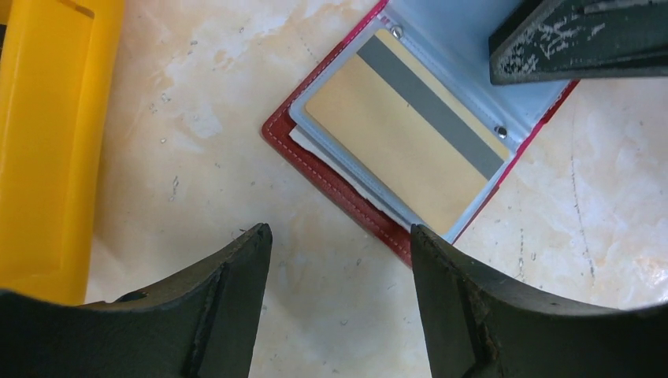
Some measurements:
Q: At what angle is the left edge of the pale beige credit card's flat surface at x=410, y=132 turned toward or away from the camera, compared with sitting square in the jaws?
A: 8 deg toward
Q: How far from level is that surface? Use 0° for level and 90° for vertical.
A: 2 deg
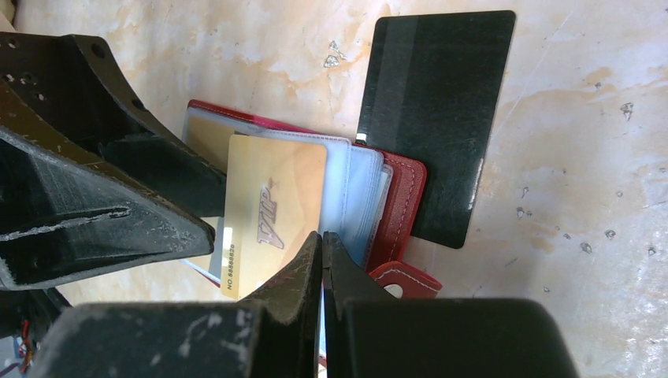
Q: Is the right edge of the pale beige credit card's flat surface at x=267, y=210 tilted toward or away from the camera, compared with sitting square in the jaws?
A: toward
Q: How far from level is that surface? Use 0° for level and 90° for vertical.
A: 9 deg
